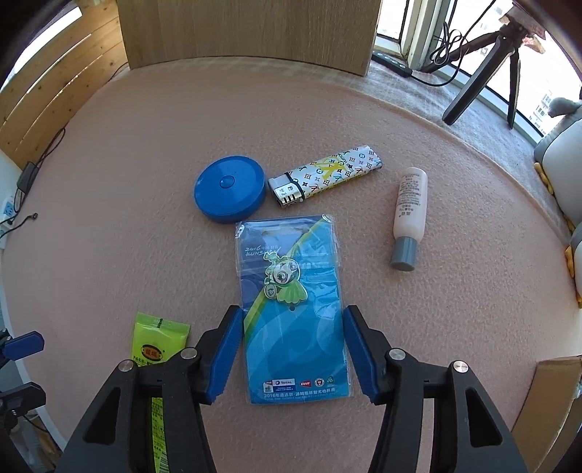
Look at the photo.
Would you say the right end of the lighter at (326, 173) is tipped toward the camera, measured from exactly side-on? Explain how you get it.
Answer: Ends: right (378, 154); left (274, 196)
Axis, left to right (right, down, forward): [0.89, -0.43, 0.12]
Result: No
